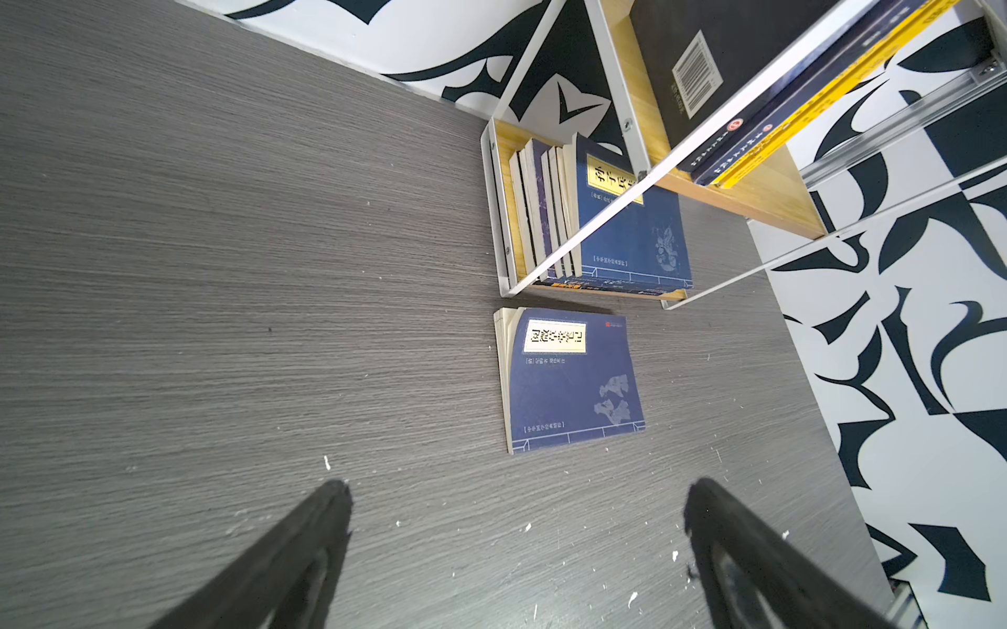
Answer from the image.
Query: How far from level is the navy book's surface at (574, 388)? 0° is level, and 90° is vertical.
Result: 6°
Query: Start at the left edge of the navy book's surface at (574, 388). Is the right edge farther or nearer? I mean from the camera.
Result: farther
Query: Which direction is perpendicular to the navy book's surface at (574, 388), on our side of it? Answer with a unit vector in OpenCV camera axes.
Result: x=0.51, y=-0.23, z=-0.83
